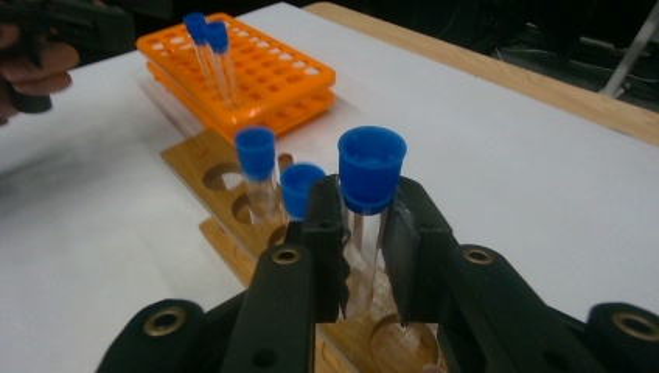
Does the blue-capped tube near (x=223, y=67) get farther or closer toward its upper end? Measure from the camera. closer
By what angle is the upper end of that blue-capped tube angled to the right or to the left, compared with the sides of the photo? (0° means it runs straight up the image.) 12 degrees left
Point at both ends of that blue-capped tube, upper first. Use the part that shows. (x=213, y=22) and (x=232, y=109)
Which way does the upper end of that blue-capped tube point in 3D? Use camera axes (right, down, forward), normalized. x=0.04, y=-0.63, z=-0.78
